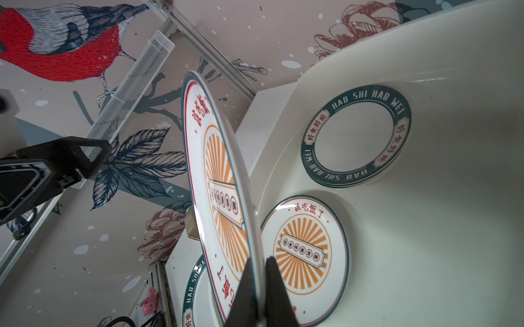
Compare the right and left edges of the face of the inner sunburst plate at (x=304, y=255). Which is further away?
The left edge.
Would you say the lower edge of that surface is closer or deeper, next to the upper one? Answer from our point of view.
Closer.
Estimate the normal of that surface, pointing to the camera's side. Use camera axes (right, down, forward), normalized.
x=-0.69, y=-0.46, z=-0.56
